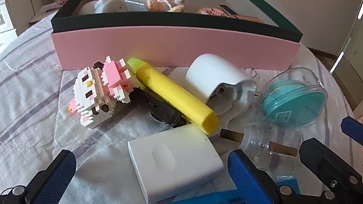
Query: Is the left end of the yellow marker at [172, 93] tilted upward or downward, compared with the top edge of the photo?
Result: up
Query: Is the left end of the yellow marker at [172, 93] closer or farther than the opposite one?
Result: farther
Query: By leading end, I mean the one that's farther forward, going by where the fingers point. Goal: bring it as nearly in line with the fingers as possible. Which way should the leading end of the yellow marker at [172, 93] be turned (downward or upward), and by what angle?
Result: turn it down by 20°
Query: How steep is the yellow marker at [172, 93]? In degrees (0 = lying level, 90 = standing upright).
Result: 14°
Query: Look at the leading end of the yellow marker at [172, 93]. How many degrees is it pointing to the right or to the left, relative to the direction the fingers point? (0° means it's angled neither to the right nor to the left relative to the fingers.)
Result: left by 34°
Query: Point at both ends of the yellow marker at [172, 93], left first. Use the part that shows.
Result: [127, 60] and [217, 127]
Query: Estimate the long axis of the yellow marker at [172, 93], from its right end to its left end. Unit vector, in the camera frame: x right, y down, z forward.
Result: [-0.65, -0.50, 0.57]
